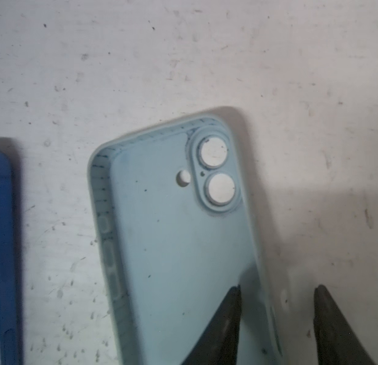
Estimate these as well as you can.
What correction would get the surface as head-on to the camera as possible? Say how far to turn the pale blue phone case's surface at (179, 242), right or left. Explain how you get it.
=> Normal (right, down, forward): (-0.46, -0.03, -0.89)
Result: Turn it right by 30 degrees.
